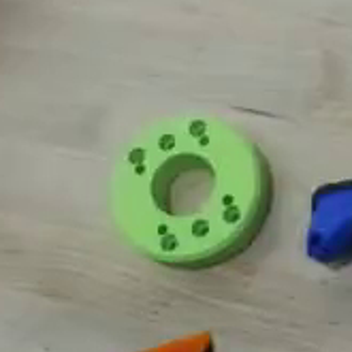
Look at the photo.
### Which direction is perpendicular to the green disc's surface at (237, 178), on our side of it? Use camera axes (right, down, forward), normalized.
x=-0.37, y=-0.36, z=-0.86

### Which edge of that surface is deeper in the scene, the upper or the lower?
Upper

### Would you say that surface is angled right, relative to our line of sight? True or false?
False

